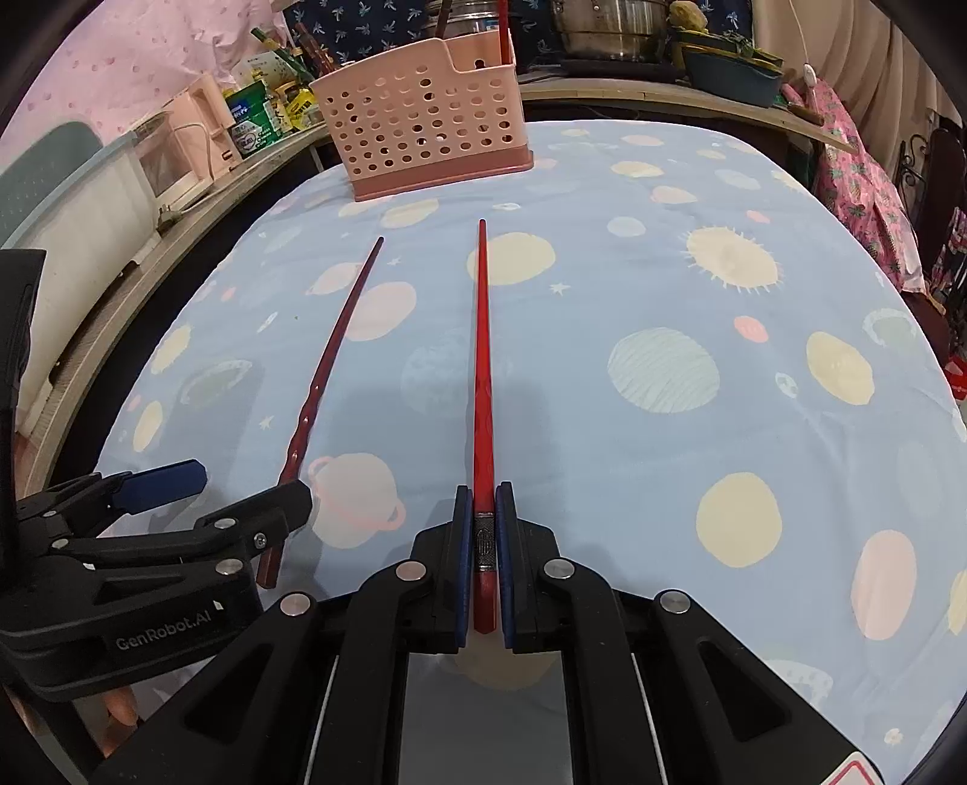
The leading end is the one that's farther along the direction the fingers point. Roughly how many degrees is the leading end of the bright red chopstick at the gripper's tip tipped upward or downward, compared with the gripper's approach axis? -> up by 38°
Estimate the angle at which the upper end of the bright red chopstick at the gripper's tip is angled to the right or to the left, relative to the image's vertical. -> 0°
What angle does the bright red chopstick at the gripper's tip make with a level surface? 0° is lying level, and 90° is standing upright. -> 3°
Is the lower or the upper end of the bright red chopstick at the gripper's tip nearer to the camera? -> lower
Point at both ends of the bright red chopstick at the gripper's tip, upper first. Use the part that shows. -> (482, 220) and (485, 633)
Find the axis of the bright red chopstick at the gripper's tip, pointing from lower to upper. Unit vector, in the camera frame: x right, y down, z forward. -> [-0.01, -0.77, 0.63]
